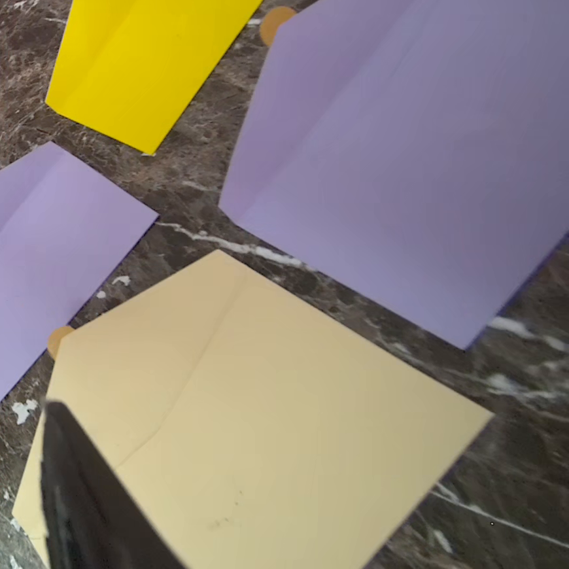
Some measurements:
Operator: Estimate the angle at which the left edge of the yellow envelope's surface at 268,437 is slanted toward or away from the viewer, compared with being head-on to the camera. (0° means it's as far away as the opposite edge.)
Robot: away by 7°
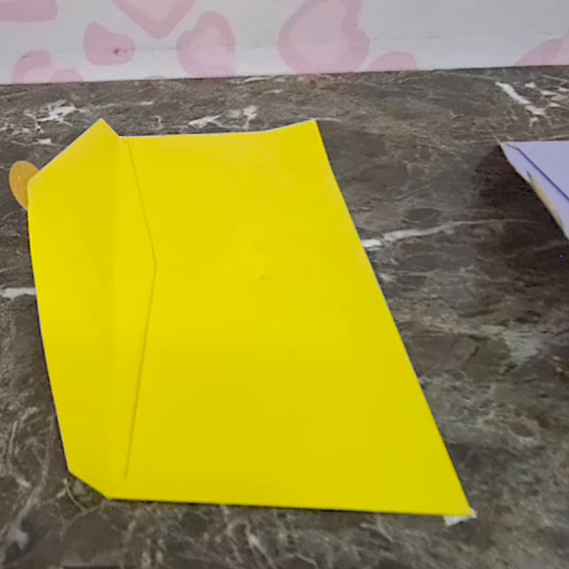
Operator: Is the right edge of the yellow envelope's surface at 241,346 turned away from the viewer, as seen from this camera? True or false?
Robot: true
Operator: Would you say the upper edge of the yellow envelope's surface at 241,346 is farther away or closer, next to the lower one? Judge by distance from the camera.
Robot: farther away
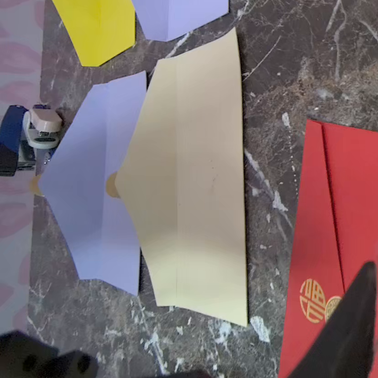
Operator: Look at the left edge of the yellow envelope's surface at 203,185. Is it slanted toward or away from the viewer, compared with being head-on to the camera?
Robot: away
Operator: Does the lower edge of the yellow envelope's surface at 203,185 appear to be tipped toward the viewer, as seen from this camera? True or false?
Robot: false
